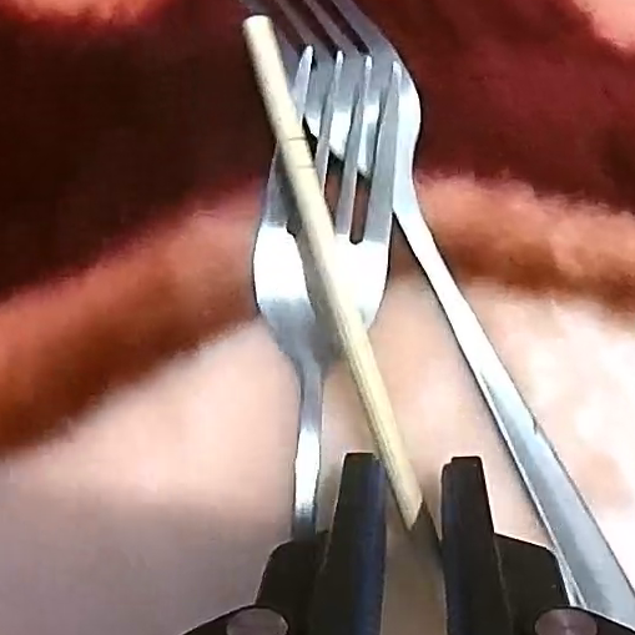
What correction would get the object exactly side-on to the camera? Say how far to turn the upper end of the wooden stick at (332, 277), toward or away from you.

turn it 11 deg toward me

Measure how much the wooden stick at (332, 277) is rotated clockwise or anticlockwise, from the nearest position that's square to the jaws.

20 deg anticlockwise

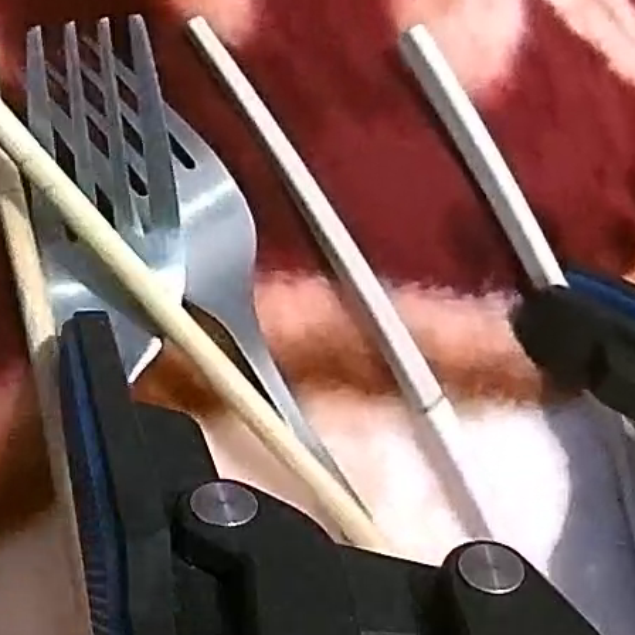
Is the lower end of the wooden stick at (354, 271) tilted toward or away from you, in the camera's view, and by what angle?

7 deg away

